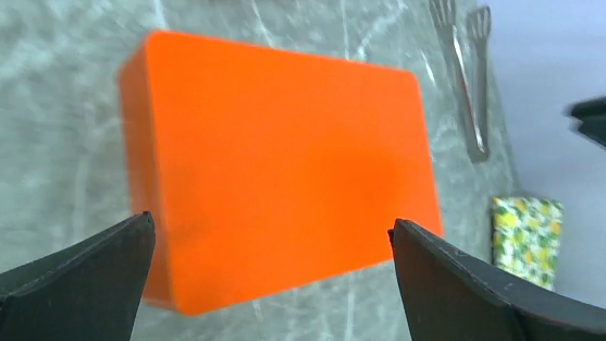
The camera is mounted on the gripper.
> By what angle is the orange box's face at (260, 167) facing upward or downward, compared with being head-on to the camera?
11 deg up.
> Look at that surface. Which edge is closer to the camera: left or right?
Left.
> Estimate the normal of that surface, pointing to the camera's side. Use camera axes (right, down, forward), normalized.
x=0.64, y=-0.16, z=-0.75
